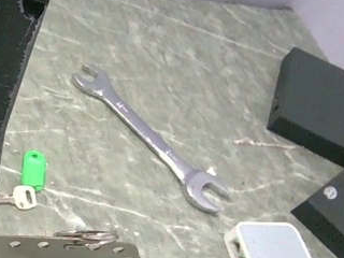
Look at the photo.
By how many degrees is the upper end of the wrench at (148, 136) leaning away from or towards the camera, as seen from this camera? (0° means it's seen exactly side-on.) Away from the camera by 14 degrees.
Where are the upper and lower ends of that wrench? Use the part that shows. (80, 67) and (220, 209)
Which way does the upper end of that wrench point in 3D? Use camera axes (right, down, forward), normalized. (-0.67, -0.71, 0.21)
